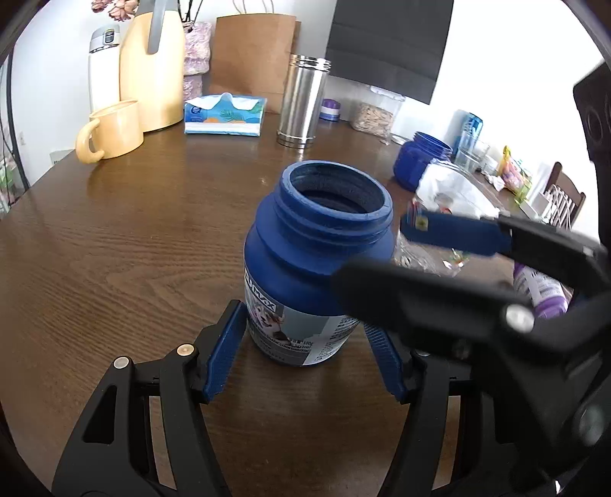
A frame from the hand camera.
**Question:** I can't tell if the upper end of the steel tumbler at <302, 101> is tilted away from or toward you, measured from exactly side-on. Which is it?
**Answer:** toward

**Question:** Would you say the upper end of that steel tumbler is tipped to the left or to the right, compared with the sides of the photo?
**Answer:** right

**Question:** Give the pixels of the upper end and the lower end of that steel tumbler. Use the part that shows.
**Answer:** <311, 56> and <294, 147>

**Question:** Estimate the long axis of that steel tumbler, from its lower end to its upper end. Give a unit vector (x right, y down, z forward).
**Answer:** x=0.18, y=-0.70, z=-0.69

